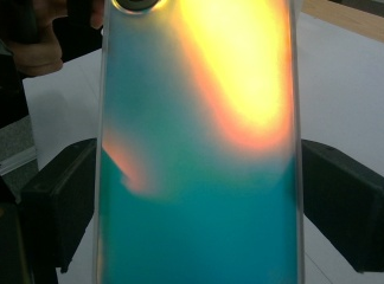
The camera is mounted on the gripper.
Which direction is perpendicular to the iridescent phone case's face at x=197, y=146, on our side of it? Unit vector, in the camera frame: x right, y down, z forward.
x=0.04, y=-0.13, z=-0.99
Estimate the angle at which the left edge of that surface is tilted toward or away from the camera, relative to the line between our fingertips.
2° away
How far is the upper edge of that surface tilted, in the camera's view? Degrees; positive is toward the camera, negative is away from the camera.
-7
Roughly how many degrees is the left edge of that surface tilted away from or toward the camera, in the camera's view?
4° toward
